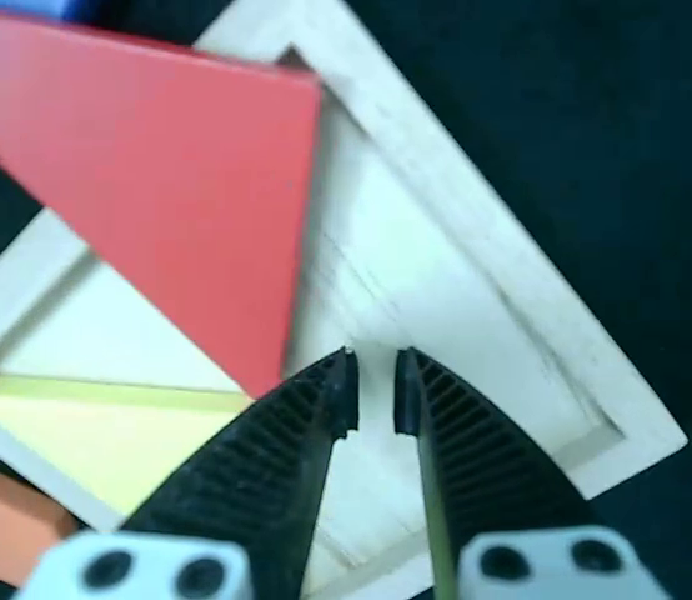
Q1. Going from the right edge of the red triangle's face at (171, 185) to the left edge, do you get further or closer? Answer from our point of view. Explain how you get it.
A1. Normal (right, down, forward): (-0.09, 0.47, -0.88)
Result: further

